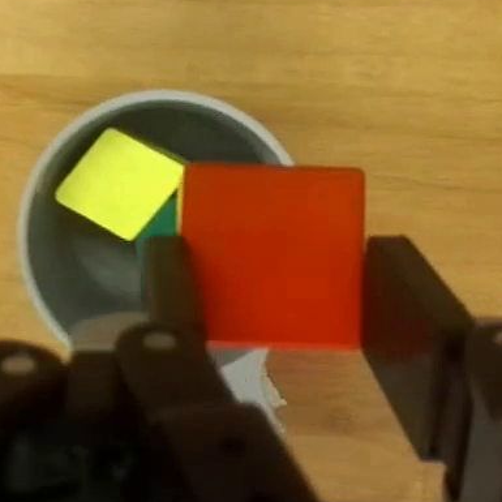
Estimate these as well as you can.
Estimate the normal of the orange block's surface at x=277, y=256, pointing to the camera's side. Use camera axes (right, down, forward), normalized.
x=0.16, y=-0.15, z=-0.97
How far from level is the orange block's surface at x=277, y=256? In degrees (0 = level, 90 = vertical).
21°
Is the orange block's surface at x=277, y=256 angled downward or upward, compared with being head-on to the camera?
up
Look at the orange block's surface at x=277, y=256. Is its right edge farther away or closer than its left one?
farther away
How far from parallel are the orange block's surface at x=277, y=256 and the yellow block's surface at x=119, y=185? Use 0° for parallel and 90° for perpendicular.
21°
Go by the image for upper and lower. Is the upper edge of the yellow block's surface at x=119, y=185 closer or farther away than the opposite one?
closer
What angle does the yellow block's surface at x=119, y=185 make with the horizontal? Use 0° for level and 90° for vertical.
3°
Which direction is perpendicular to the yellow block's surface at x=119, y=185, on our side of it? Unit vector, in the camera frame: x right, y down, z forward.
x=0.11, y=0.21, z=-0.97
